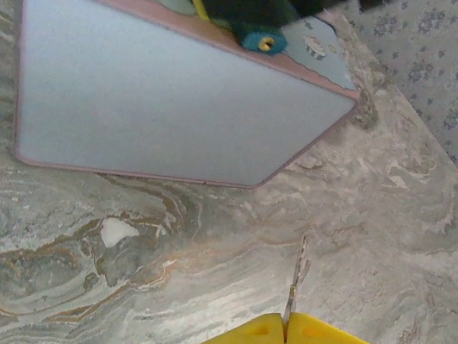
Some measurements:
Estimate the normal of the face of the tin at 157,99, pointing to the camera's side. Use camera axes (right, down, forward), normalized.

(0.12, 0.87, -0.48)

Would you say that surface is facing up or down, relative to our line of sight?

down

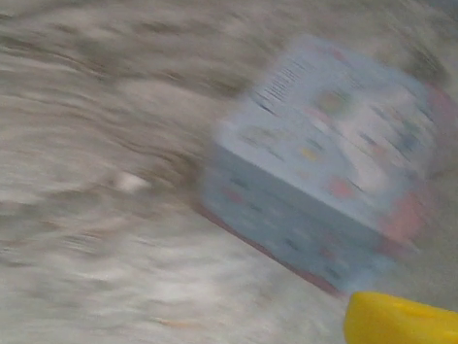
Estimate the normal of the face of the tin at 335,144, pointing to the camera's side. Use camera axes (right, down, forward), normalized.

(0.23, -0.64, -0.73)

